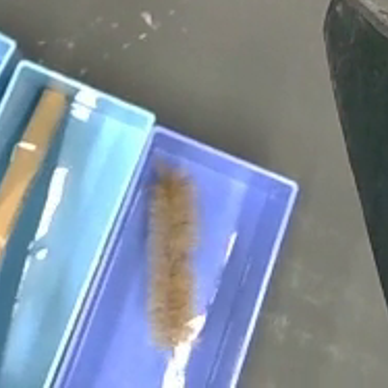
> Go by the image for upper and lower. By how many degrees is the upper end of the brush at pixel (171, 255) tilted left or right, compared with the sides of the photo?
0°.
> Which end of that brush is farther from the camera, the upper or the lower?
The upper end.
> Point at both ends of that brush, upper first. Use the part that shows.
(171, 167) and (170, 349)
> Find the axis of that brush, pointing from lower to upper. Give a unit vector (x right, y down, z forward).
(0.00, -0.94, 0.34)
